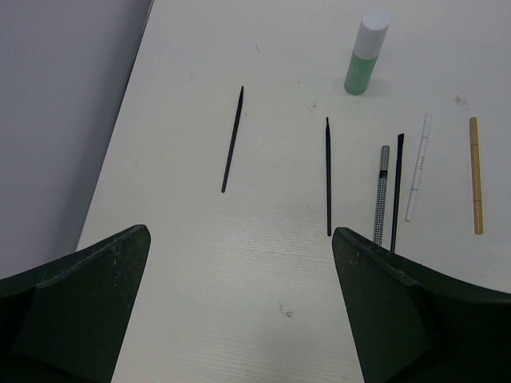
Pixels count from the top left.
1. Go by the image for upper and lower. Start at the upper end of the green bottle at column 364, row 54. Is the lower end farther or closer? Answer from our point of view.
Farther
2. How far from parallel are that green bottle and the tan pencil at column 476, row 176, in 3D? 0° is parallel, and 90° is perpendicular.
89 degrees
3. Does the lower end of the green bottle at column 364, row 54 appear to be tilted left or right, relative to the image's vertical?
Left
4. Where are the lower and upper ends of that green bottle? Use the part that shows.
column 352, row 94 and column 378, row 9
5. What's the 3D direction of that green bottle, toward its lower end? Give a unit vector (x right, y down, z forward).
x=0.10, y=0.33, z=0.94
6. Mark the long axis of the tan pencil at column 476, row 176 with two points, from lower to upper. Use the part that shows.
column 479, row 234 and column 472, row 117
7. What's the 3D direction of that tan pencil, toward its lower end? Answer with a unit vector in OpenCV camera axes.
x=-0.15, y=0.95, z=-0.29
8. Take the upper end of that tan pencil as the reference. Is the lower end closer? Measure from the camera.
Yep
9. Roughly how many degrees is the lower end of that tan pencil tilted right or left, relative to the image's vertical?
3 degrees right
